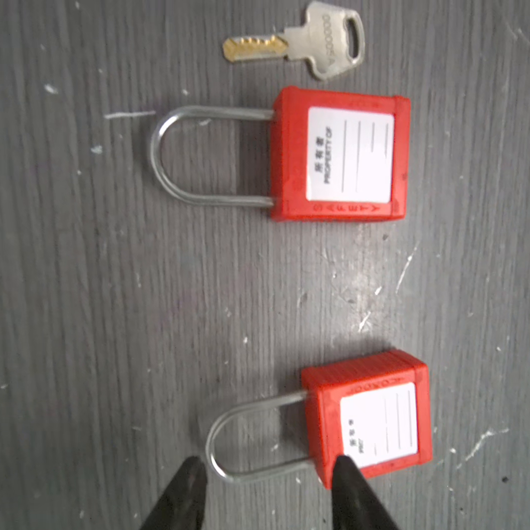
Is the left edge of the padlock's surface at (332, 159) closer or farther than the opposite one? Closer
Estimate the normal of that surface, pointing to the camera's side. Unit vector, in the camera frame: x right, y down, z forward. x=0.19, y=0.07, z=-0.98
